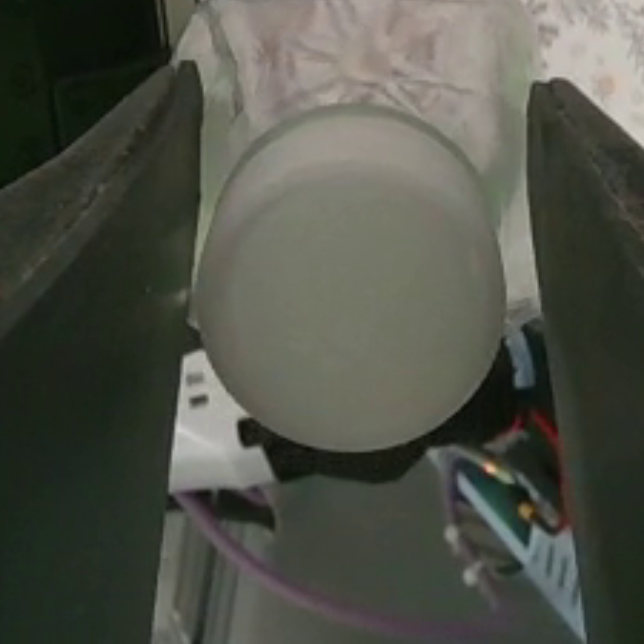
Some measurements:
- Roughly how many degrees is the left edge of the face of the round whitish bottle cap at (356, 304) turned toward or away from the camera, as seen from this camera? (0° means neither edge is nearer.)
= away by 7 degrees
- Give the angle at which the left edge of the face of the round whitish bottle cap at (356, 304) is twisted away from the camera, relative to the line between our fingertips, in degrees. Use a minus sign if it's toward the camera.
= 5
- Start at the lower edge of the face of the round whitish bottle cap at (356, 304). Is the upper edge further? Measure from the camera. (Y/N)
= N
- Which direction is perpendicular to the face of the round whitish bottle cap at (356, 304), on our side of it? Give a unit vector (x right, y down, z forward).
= [-0.14, 0.36, -0.92]
